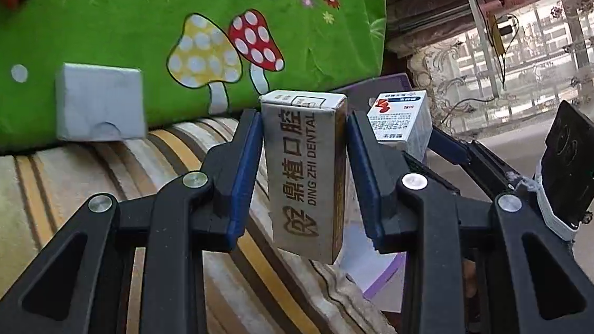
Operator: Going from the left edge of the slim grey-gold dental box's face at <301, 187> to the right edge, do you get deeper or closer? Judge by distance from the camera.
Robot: closer
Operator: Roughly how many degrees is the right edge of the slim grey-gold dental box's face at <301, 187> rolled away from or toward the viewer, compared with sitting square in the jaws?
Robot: toward by 19 deg
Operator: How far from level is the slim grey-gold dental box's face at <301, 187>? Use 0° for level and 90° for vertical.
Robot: 74 deg
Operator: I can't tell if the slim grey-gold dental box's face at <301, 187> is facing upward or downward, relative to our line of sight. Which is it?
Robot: down
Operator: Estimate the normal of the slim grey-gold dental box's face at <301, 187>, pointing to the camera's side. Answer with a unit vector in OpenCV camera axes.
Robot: (-0.33, 0.47, -0.82)
